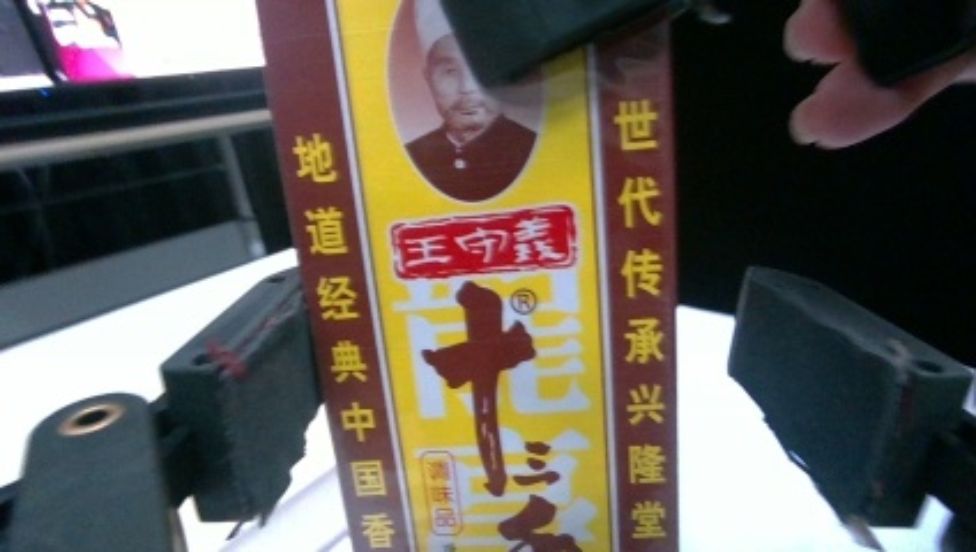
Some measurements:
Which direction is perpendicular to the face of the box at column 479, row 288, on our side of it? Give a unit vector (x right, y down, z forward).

(-0.09, 0.25, -0.96)

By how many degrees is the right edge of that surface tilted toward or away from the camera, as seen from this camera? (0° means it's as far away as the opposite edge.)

Toward the camera by 6°.

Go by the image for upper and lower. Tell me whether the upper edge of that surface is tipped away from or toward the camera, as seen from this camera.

Toward the camera.

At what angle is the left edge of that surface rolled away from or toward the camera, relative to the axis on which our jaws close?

Away from the camera by 5°.

